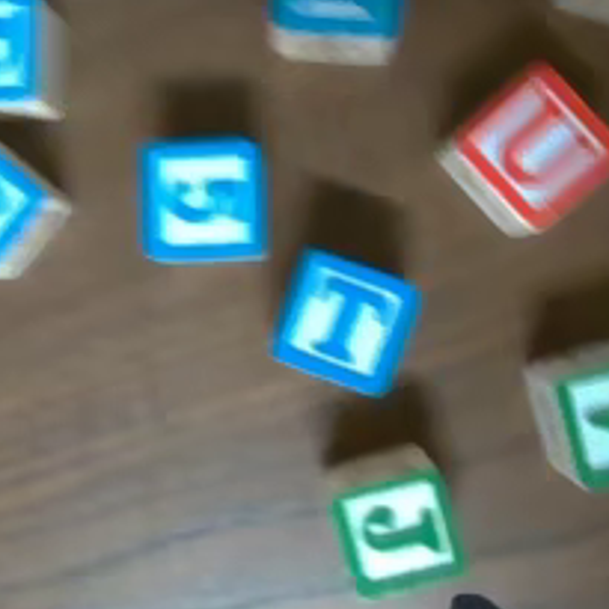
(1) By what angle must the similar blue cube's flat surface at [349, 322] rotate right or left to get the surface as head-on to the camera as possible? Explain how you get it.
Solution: Normal (right, down, forward): x=0.02, y=0.04, z=-1.00
Result: turn it 4° left
